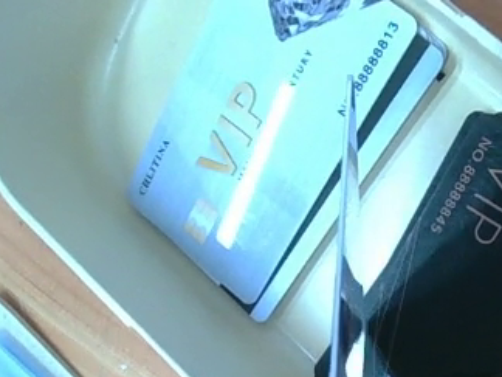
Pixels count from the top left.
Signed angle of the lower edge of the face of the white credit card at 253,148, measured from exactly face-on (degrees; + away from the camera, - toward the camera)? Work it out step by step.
Normal (right, down, forward): x=-0.54, y=-0.05, z=-0.84
Result: -7
